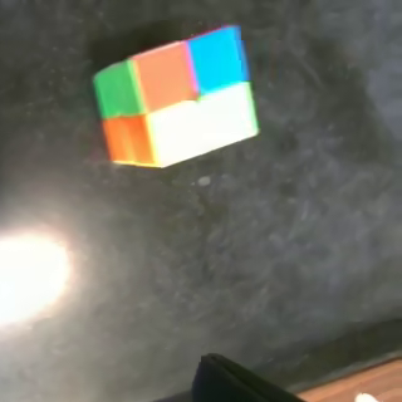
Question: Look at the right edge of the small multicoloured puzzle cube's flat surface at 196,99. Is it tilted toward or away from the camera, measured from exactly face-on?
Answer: Away.

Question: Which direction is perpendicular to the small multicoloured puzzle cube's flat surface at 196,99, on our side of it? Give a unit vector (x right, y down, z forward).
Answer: (0.54, 0.11, -0.83)

